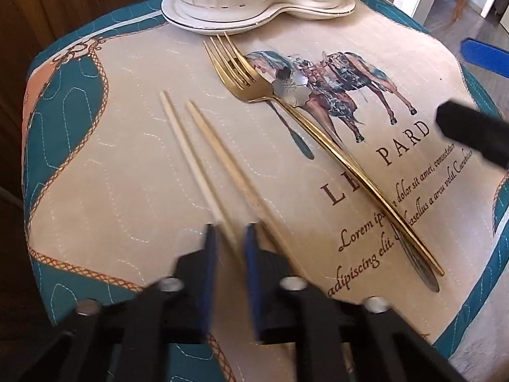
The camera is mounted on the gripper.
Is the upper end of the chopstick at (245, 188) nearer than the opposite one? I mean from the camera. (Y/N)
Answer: N
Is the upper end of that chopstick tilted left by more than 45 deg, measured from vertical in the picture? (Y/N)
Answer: N
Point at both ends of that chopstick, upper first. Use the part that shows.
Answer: (188, 100) and (301, 275)
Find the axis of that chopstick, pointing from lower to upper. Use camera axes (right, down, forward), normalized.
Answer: x=-0.53, y=-0.80, z=0.29
